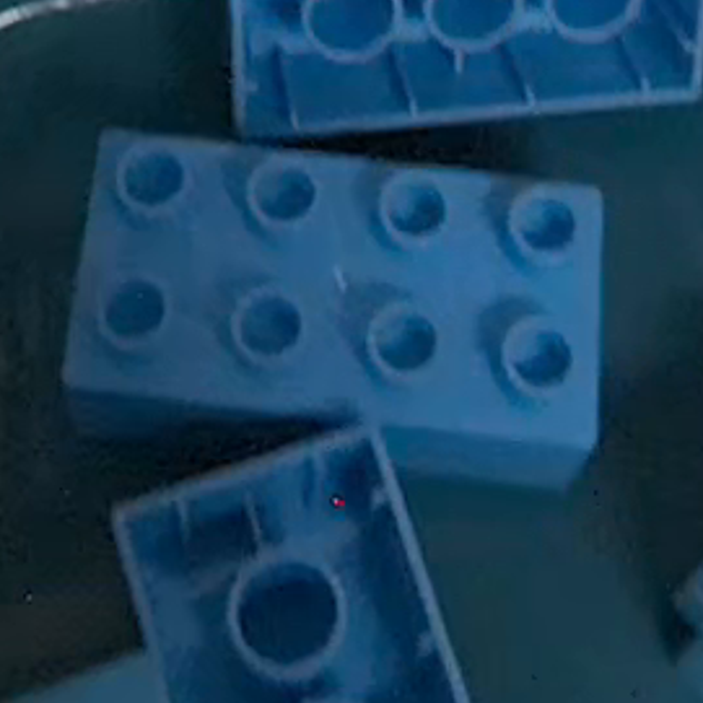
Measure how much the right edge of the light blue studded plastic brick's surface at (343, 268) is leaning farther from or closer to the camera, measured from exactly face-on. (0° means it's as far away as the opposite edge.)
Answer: farther by 4°
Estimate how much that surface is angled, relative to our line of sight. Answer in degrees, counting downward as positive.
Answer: -22
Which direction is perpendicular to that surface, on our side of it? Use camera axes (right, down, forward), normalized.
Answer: (0.07, -0.33, -0.94)
